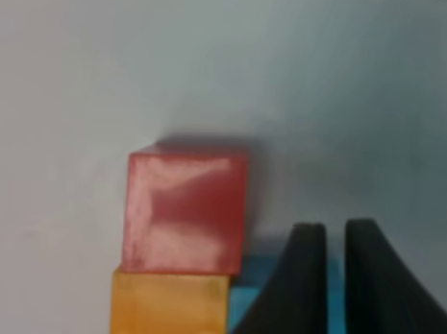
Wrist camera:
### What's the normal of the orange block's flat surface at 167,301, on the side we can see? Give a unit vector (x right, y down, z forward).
(-0.07, 0.13, -0.99)

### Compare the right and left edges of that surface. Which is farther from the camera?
left

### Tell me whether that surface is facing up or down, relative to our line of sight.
down

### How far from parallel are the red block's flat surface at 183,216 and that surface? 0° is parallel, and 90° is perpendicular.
1°

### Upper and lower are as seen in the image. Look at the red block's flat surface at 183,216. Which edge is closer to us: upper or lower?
upper

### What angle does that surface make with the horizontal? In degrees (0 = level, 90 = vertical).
3°

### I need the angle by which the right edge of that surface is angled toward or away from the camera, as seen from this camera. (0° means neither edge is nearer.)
7° toward

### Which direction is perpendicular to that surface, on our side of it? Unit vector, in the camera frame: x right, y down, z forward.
(-0.06, 0.11, -0.99)

